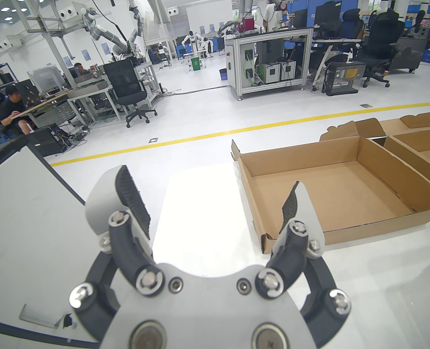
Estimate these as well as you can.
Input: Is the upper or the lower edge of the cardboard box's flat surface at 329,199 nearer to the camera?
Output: lower
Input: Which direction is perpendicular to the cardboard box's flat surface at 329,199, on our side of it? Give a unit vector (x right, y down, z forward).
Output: x=-0.15, y=-0.76, z=-0.63
